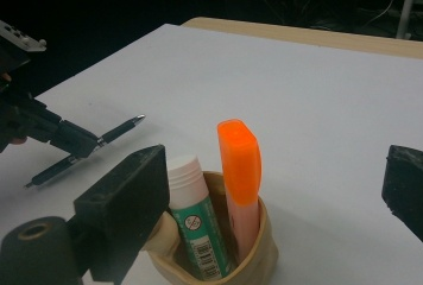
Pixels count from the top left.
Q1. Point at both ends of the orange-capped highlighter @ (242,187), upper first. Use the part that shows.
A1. (237,119) and (248,262)

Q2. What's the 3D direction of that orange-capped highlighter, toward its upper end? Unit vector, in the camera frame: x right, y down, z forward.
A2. (-0.12, -0.82, -0.55)

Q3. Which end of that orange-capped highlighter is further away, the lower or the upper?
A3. Lower

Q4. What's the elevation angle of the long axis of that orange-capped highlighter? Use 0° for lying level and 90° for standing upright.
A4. 76°

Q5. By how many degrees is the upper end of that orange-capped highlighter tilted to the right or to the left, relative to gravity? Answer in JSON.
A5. {"direction": "right", "degrees": 11}

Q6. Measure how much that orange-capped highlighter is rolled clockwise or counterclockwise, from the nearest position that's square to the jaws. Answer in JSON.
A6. {"direction": "CCW", "degrees": 3}

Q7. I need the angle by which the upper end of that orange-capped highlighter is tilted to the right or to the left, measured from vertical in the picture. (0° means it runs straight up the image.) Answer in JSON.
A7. {"direction": "left", "degrees": 4}

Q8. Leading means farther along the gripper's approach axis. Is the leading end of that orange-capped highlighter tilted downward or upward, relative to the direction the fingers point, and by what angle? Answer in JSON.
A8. {"direction": "down", "degrees": 73}

